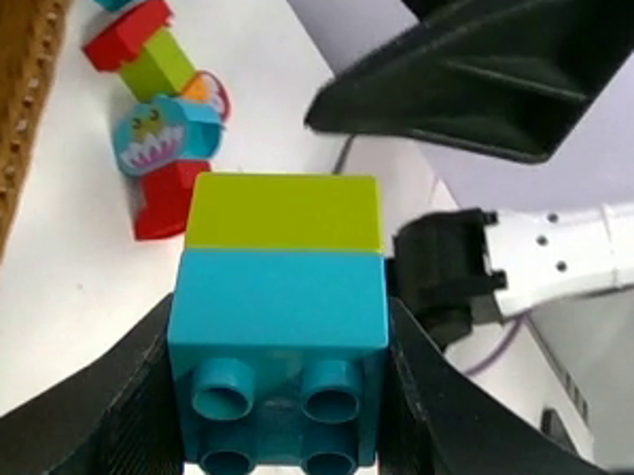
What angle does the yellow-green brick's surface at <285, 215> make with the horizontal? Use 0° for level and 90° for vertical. 56 deg
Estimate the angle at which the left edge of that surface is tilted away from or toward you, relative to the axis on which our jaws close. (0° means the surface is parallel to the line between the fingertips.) Toward me by 1 deg
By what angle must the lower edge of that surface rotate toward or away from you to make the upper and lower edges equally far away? Turn it away from me by 48 deg
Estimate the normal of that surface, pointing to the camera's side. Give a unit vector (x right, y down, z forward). [0.02, -0.72, -0.69]
